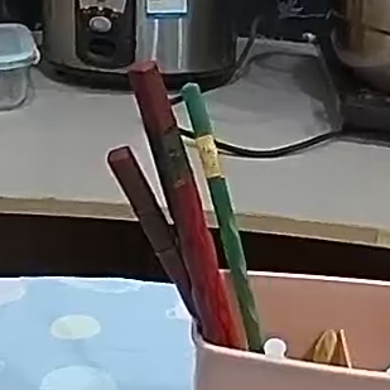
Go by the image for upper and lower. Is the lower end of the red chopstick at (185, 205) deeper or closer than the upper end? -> deeper
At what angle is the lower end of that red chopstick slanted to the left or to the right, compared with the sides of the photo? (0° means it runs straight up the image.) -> 17° right
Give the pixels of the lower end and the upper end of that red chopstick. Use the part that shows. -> (227, 352) and (139, 60)
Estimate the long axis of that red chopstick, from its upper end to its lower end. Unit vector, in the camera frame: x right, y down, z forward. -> x=0.24, y=0.84, z=0.48
